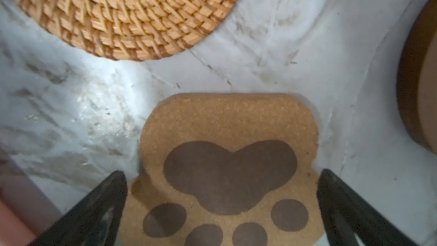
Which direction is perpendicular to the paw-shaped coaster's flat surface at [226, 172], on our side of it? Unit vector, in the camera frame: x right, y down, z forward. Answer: (0.06, 0.48, -0.88)
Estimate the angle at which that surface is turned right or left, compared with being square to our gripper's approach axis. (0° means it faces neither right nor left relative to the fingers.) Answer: 5 degrees right.
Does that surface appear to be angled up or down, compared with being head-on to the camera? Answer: Down.
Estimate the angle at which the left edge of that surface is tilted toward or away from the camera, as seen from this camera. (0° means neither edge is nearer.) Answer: 7 degrees toward.
